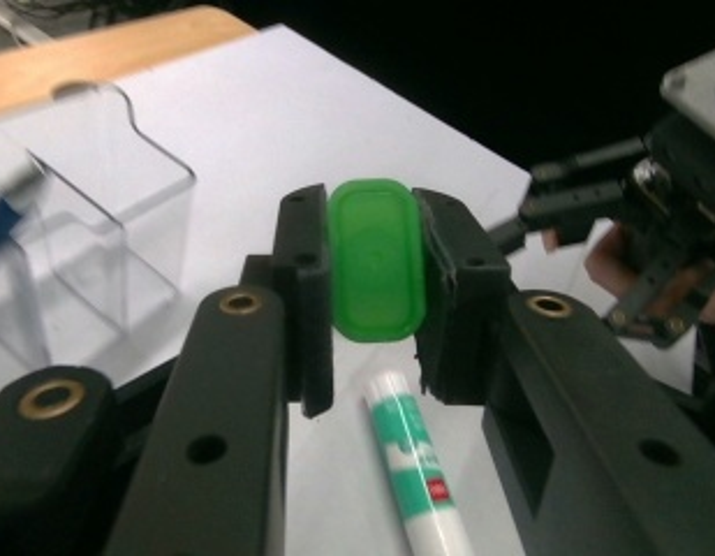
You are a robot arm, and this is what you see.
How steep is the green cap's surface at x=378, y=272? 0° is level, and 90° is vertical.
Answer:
42°.
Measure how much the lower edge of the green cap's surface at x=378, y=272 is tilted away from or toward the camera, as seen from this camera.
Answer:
3° toward the camera.
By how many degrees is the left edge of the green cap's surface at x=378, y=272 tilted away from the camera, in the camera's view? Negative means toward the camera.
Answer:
-6
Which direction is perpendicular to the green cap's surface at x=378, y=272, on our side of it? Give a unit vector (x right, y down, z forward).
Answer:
[0.07, -0.05, -1.00]
